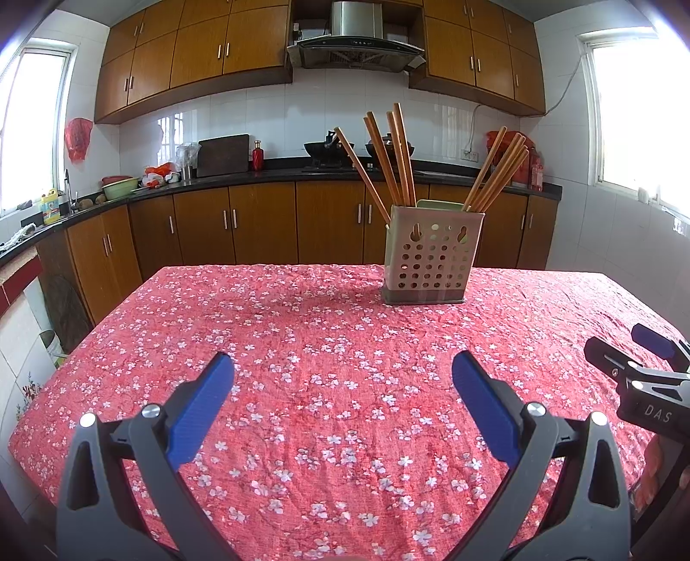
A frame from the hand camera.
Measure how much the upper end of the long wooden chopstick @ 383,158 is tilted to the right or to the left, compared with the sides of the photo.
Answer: 19° to the left
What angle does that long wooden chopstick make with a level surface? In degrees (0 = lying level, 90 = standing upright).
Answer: 65°
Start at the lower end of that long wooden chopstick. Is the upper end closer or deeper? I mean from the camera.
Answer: Closer
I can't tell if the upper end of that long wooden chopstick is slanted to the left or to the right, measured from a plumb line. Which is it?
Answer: To the left
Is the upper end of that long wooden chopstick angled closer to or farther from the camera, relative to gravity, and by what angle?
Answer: 16° closer to the camera
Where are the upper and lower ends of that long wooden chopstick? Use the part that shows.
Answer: 366,112 and 398,205
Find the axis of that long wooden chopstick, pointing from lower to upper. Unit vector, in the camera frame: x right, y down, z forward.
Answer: (-0.35, -0.73, -0.58)
